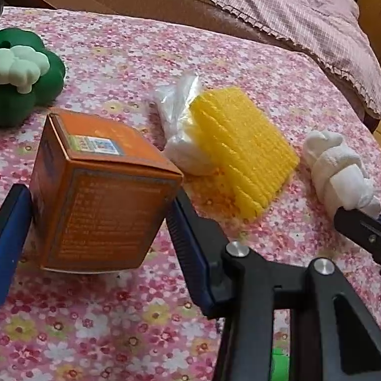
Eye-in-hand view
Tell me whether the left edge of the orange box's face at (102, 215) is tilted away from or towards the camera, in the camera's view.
Towards the camera.
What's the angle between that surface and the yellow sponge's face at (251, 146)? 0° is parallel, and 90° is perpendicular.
51 degrees.
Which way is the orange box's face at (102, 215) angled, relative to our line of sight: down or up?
Down.
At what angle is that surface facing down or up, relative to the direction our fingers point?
Down by 2 degrees.
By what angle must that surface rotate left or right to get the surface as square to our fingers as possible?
Turn it left by 14 degrees.
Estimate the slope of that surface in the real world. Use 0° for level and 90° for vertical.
62 degrees.
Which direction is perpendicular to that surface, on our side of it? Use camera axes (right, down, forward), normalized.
(0.50, 0.50, -0.71)
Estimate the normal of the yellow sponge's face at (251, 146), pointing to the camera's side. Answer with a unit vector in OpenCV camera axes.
(0.69, -0.34, -0.64)
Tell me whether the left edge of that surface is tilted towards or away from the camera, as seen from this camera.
Towards the camera.
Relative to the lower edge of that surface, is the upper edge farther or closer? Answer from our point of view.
Farther.
